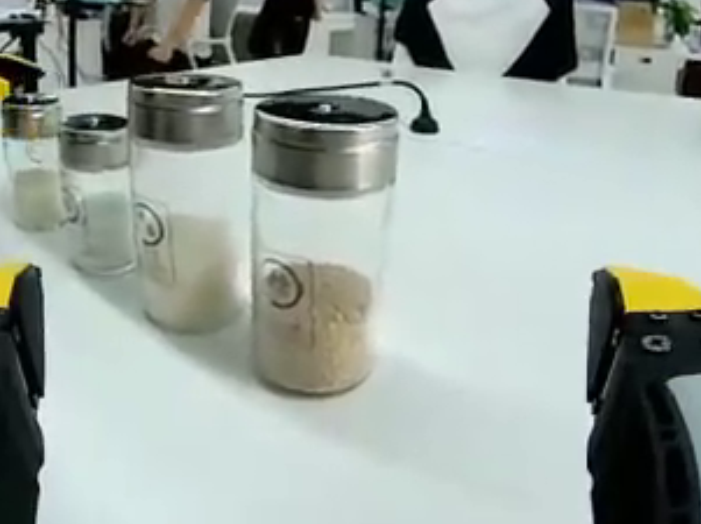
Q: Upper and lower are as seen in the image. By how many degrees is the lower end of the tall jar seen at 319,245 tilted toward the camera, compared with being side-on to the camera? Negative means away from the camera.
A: -32
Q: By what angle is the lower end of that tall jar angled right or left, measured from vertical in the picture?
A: 5 degrees left
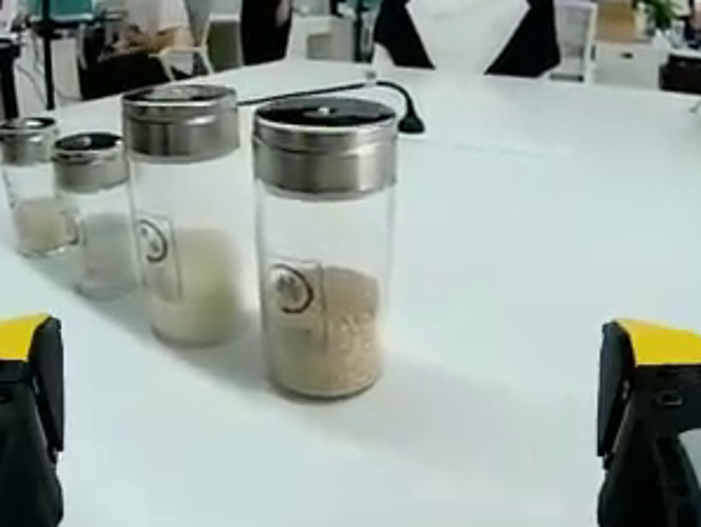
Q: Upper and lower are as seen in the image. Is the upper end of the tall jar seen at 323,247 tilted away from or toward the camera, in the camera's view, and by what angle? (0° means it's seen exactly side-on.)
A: 31 degrees toward
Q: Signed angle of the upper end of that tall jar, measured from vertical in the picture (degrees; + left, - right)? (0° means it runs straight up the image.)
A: 1
